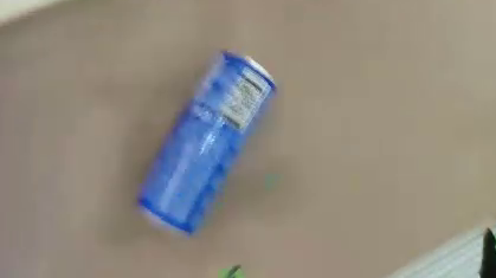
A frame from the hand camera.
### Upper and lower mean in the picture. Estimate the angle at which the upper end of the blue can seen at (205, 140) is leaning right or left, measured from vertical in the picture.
right by 29 deg

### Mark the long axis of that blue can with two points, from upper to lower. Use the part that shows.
(252, 60) and (161, 223)

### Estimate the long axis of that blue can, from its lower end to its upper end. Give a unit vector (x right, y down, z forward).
x=0.50, y=-0.87, z=0.03

